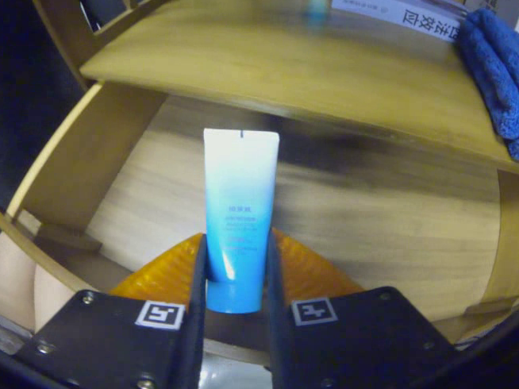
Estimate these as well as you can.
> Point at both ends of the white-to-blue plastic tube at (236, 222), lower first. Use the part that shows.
(232, 312) and (240, 130)
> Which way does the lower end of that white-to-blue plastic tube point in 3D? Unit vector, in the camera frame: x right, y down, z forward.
(-0.04, 0.98, 0.17)
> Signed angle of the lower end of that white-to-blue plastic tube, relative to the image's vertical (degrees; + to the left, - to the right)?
2
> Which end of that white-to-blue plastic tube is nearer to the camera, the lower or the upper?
The upper end
